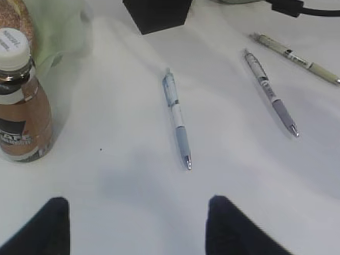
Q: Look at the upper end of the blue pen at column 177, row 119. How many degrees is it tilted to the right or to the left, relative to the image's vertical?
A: to the left by 14 degrees
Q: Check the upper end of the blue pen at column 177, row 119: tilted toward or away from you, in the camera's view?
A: away from me
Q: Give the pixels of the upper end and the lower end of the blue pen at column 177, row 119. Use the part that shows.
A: column 165, row 69 and column 190, row 169
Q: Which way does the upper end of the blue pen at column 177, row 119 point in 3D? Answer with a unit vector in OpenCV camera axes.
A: [-0.20, -0.86, 0.48]
